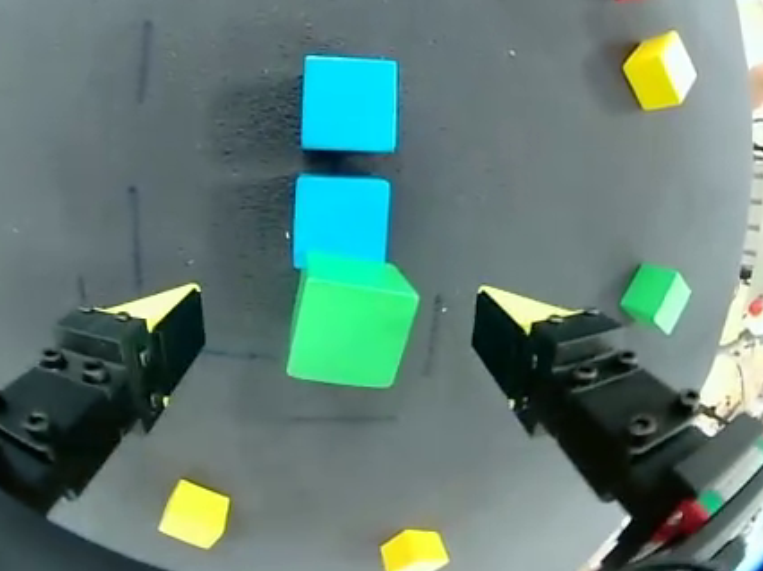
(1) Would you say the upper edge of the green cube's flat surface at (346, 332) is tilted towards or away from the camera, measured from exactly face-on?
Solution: Towards the camera.
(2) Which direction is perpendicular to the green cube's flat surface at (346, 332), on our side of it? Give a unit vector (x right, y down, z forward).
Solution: x=0.18, y=0.29, z=-0.94
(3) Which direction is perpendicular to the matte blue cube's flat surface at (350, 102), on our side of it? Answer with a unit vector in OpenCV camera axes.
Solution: x=0.19, y=0.32, z=-0.93
